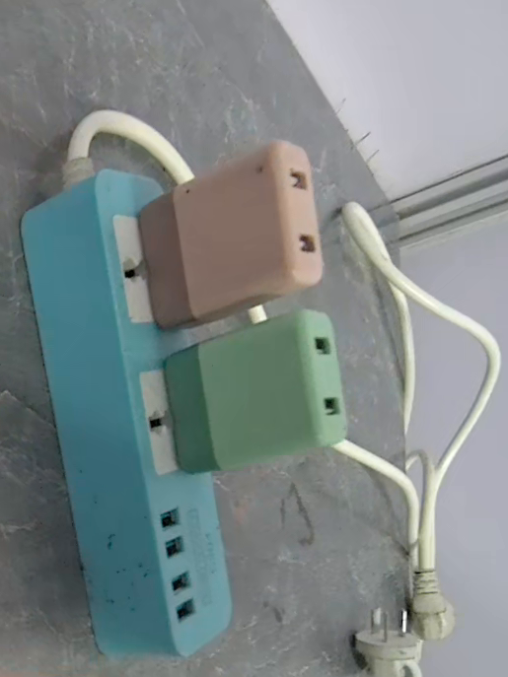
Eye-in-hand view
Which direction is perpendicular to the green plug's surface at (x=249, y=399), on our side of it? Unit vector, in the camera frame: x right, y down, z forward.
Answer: x=-0.37, y=0.00, z=-0.93
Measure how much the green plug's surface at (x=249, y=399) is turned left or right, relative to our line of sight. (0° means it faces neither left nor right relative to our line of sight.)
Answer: left by 22 degrees
